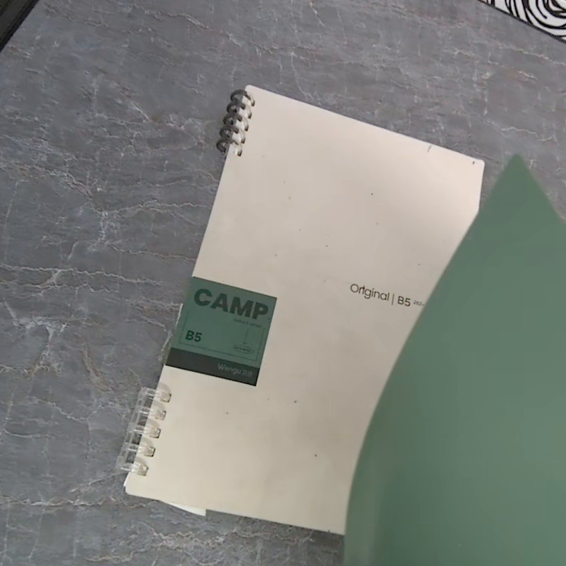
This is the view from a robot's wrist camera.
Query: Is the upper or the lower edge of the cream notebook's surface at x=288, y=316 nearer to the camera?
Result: lower
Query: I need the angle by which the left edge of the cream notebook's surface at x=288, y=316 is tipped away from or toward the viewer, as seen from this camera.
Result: 4 degrees toward
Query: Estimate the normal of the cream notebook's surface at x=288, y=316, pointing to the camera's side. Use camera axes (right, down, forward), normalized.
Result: (0.06, -0.38, -0.92)
